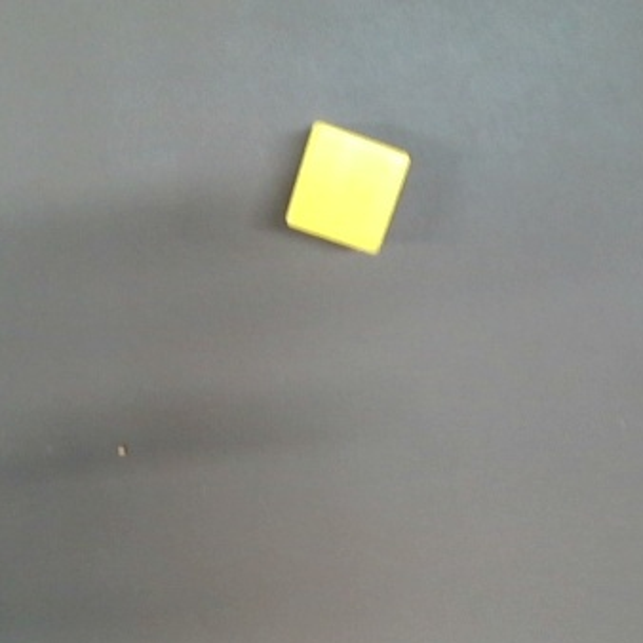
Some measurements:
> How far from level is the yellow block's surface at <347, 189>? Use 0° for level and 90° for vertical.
2°
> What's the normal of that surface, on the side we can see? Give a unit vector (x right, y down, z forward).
[-0.01, 0.19, -0.98]
